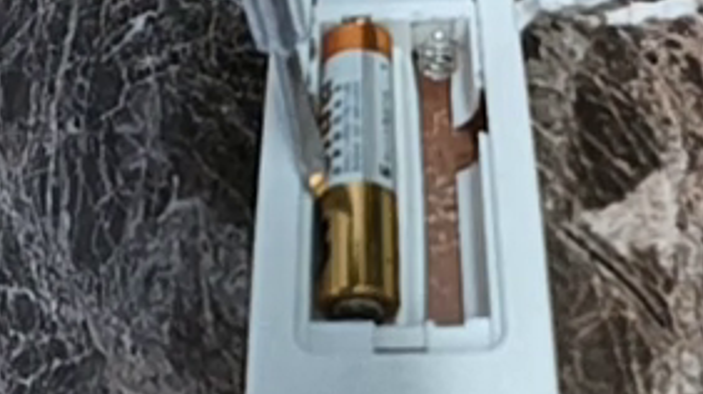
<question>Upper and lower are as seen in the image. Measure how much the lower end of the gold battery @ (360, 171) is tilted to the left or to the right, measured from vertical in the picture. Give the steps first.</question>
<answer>Ends: lower (364, 321); upper (357, 21)
Result: 1° to the right</answer>
